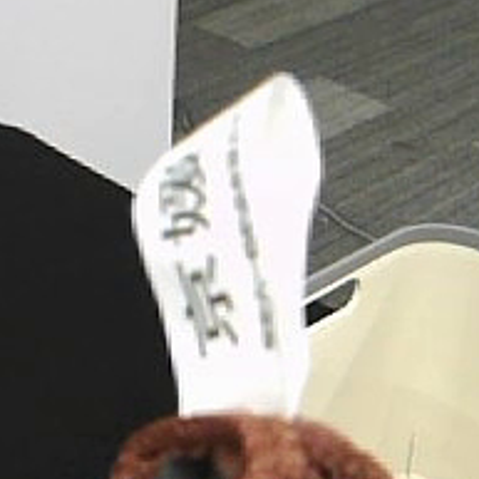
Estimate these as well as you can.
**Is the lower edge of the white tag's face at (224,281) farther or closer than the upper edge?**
Closer

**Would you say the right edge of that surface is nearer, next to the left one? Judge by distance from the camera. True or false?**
True

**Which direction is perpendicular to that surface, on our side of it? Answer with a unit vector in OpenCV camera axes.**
x=-0.45, y=-0.28, z=-0.85

